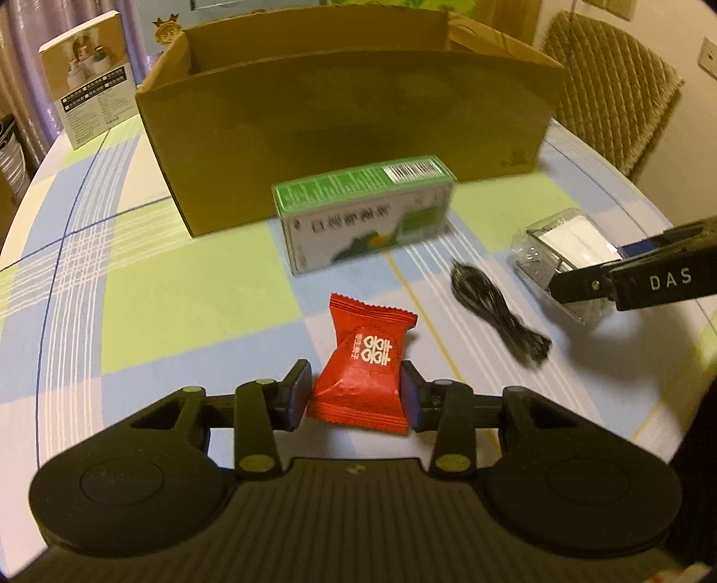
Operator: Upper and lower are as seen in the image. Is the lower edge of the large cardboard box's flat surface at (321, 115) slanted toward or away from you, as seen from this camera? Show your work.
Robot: Normal (right, down, forward): (0.31, 0.81, -0.50)
Result: Away
